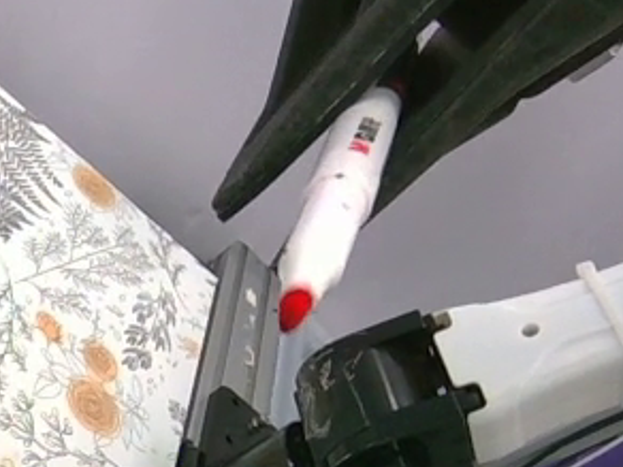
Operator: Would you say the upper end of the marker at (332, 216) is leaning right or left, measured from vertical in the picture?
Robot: right
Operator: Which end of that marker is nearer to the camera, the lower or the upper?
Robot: lower
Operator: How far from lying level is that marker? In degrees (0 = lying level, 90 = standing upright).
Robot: 7 degrees
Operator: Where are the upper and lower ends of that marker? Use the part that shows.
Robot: (382, 85) and (288, 332)
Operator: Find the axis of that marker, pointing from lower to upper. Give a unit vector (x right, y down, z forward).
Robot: [0.16, -0.46, 0.88]
